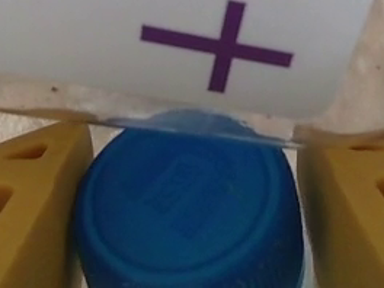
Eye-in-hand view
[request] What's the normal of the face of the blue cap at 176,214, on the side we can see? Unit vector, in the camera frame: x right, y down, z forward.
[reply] x=-0.11, y=-0.42, z=-0.90
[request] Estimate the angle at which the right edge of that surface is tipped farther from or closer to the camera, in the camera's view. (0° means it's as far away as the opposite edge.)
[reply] 8 degrees closer to the camera
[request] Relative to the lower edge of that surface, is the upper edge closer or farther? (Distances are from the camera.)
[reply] farther
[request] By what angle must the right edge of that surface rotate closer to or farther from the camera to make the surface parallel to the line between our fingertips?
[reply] turn it 7 degrees farther from the camera
